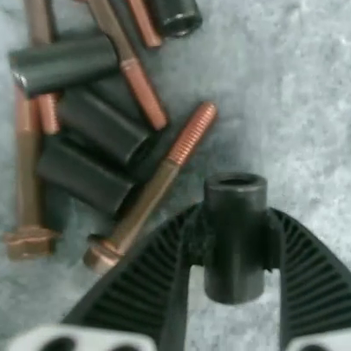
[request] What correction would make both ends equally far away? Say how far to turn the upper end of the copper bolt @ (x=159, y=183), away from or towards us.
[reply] Turn it away from us by 2°.
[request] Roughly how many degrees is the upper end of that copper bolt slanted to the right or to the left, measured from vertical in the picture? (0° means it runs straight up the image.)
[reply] Right by 34°.
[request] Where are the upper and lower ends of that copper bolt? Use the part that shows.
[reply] (x=212, y=103) and (x=98, y=273)
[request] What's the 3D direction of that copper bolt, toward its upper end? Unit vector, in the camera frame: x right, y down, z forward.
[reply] (0.54, -0.84, 0.00)
